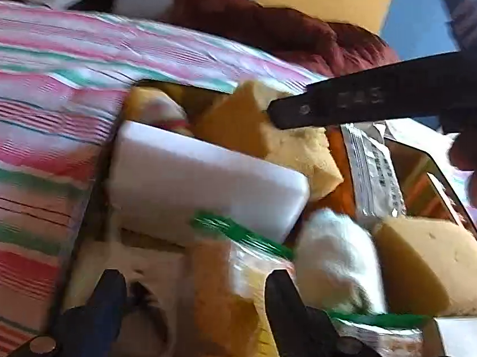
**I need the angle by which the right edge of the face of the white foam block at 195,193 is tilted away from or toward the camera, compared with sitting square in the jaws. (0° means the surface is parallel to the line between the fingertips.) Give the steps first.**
Normal (right, down, forward): x=0.18, y=0.25, z=-0.95
Line between the fingertips: x=0.99, y=0.01, z=0.13
Result: 3 degrees away.

